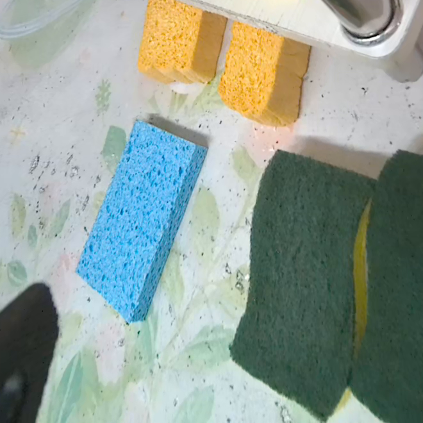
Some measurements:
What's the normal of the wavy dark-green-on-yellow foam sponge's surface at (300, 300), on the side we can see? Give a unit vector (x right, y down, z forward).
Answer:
[-0.60, -0.09, -0.79]
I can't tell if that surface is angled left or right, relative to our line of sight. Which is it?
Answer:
Left.
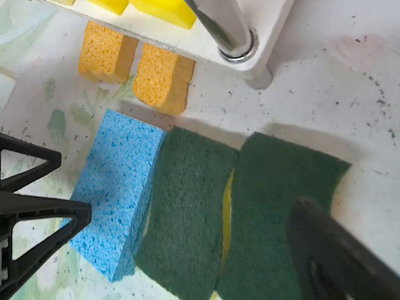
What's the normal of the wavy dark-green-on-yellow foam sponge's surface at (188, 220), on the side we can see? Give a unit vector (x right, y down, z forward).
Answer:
[-0.34, -0.19, -0.92]
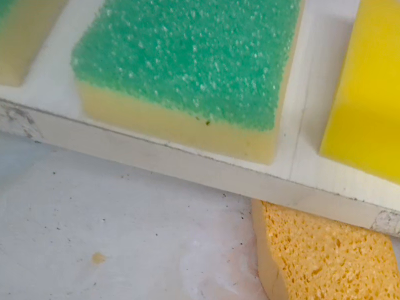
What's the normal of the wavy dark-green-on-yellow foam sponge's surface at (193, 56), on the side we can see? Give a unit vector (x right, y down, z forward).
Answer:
[-0.03, -0.67, -0.74]
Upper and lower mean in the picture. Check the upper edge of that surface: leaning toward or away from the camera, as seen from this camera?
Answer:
Away.
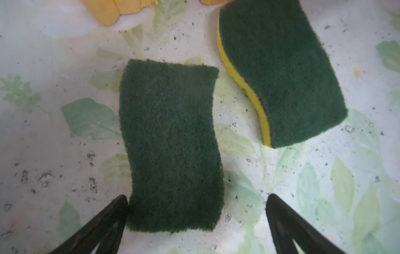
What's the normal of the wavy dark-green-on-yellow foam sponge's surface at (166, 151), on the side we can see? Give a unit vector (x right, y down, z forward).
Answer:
[0.08, -0.01, -1.00]
